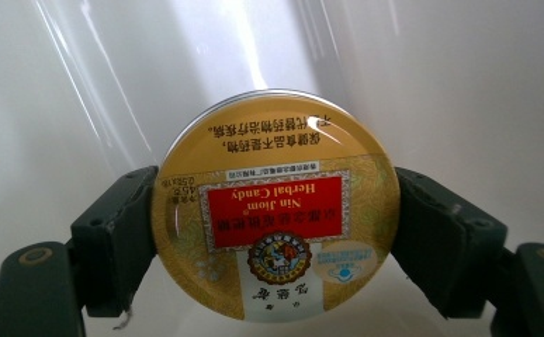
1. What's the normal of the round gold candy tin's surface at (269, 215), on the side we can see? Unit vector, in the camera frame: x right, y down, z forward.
(0.13, 0.24, -0.96)
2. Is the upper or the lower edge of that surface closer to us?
Upper
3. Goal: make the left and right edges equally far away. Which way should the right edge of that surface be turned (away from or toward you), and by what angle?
Turn it 7° toward me
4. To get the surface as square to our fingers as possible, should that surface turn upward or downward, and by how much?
Turn it 4° down
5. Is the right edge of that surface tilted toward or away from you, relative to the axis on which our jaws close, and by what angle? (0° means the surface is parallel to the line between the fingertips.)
2° away
